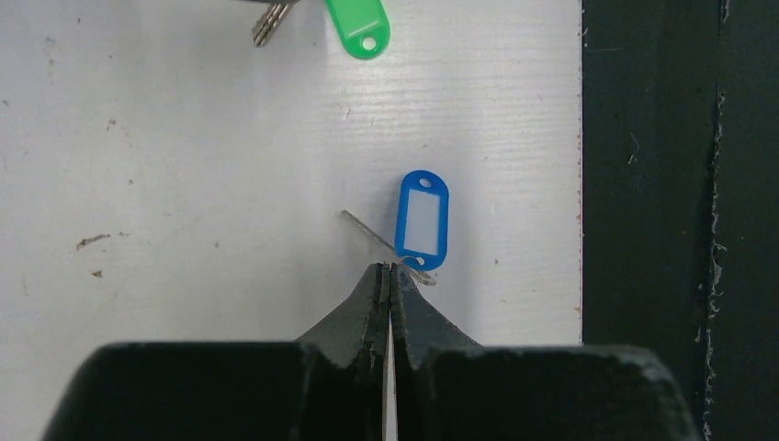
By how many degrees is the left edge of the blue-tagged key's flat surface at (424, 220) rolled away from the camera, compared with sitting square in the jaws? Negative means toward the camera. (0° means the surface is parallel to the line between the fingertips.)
-7

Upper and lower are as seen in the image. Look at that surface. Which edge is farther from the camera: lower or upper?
upper

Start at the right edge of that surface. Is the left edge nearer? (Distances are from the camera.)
yes

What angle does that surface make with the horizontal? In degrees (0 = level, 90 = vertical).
20 degrees

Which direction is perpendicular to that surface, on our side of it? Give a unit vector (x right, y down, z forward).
[0.11, -0.19, -0.98]

